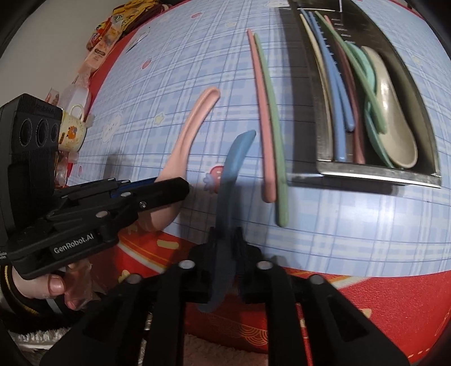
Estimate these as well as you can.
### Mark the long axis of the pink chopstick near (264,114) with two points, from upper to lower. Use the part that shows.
(249,29) and (270,202)

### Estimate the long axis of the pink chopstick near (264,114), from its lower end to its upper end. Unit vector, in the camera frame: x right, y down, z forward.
[0.00, -0.98, 0.18]

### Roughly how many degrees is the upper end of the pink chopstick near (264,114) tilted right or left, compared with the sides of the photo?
7° left

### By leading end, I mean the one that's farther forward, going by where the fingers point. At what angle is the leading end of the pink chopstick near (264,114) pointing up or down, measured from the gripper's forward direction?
66° up

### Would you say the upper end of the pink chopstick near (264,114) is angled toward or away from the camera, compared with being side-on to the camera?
away

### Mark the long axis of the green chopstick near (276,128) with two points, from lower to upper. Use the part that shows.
(283,226) and (255,32)

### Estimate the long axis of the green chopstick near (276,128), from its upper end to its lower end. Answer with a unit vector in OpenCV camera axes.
[0.01, 0.98, -0.18]

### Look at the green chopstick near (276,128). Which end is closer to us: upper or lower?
lower

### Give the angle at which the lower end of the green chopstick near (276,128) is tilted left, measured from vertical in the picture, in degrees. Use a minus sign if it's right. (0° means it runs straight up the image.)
-8

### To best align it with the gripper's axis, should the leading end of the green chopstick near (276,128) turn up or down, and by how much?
turn it 66° down

